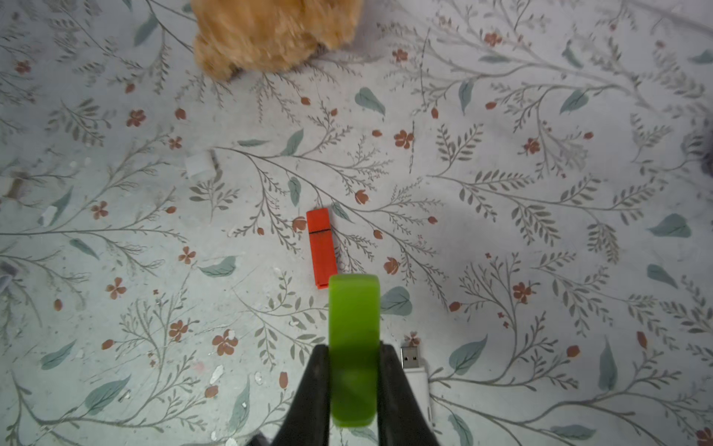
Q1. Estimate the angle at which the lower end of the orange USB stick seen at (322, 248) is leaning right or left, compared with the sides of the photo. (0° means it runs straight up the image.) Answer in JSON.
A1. {"direction": "right", "degrees": 6}

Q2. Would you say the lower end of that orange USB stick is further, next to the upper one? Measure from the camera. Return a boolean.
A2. false

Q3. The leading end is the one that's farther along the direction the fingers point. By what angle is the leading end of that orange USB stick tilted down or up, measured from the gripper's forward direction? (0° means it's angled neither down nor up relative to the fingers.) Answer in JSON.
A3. {"direction": "up", "degrees": 49}

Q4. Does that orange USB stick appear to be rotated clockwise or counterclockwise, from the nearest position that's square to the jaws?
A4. counterclockwise

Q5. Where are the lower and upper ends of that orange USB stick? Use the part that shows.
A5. (326, 288) and (318, 208)

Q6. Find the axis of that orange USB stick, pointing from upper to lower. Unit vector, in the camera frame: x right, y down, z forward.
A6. (0.14, 0.96, -0.24)

